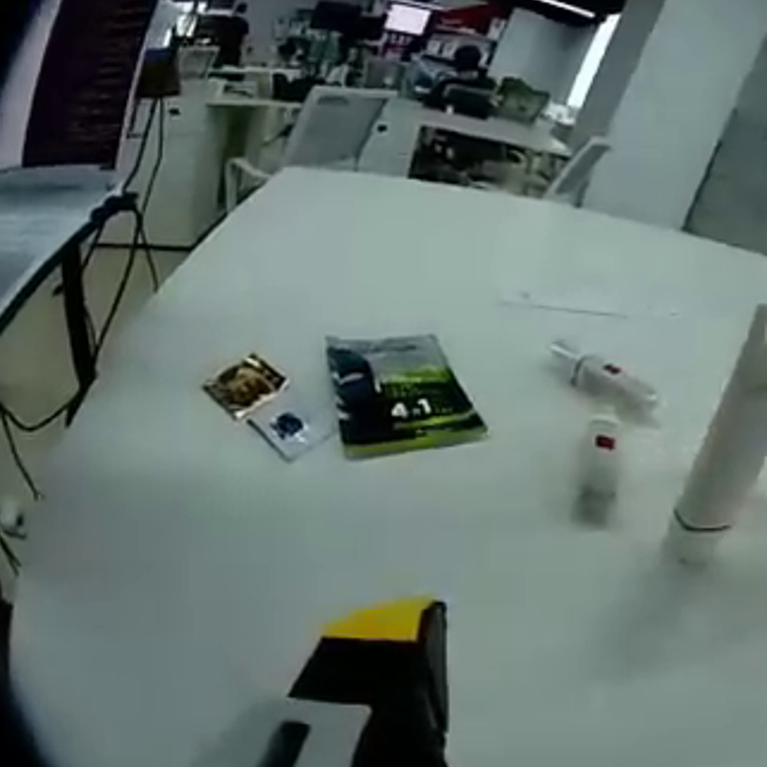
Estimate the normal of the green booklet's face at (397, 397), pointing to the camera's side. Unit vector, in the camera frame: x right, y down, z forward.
(0.04, -0.82, -0.57)
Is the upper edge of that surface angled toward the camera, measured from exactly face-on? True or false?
False.
